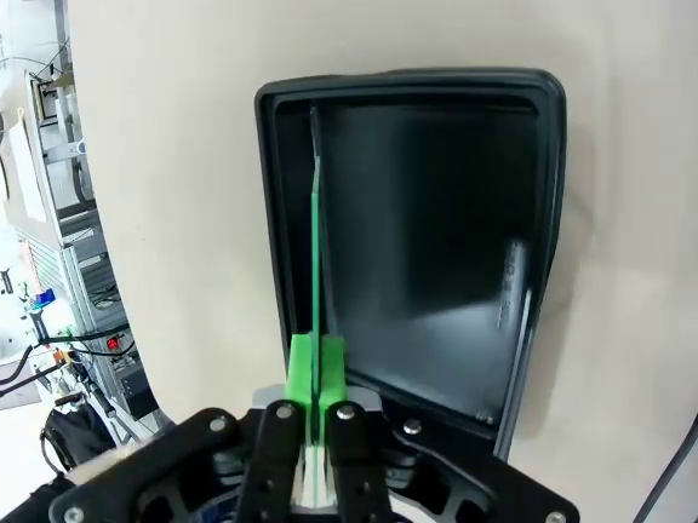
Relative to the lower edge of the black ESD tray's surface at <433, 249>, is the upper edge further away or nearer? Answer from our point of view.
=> Nearer
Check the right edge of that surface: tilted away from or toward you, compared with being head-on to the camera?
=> Toward me
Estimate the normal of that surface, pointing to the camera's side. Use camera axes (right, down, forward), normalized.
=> (-0.60, 0.34, -0.72)
